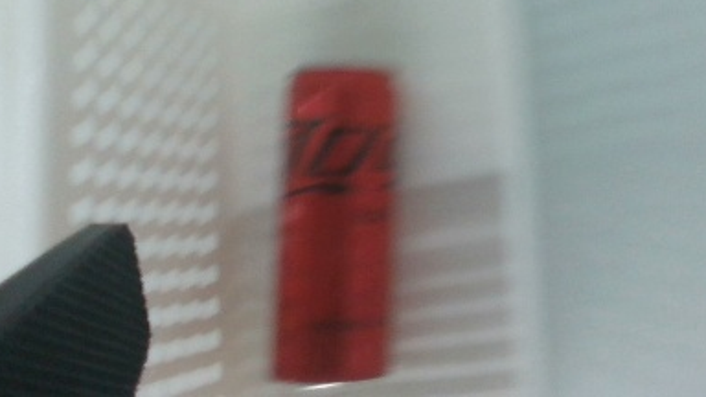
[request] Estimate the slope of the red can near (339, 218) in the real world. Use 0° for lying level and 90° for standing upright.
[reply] 5 degrees
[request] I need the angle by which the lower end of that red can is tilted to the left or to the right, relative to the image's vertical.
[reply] to the left by 2 degrees
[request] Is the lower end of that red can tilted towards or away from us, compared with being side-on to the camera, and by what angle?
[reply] towards us by 5 degrees
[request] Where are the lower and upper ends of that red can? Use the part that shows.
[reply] (334, 382) and (343, 65)
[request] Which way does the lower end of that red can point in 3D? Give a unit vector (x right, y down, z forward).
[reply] x=-0.02, y=0.99, z=-0.11
